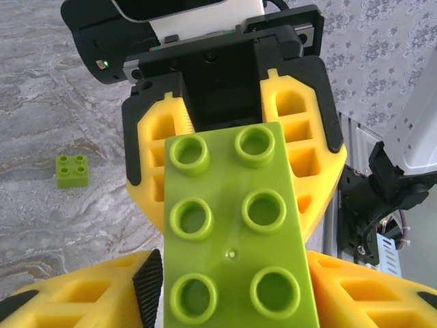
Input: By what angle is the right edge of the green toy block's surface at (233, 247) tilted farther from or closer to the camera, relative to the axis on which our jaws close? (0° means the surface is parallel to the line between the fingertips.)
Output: 5° closer.
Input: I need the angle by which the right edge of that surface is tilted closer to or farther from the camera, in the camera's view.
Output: 4° closer.
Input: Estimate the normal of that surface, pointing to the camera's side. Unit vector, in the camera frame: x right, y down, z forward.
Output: (-0.12, -0.40, -0.91)
